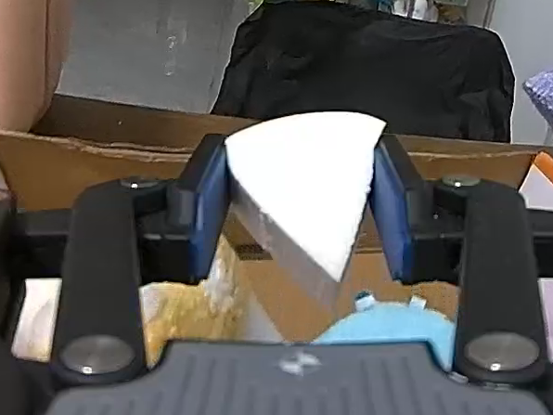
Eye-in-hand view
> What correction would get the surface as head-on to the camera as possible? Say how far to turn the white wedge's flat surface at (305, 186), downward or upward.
Turn it downward by 45°.
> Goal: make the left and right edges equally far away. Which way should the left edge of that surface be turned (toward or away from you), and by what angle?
Turn it toward me by 6°.
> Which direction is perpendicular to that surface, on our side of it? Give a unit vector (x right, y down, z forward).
x=-0.10, y=-0.68, z=-0.73
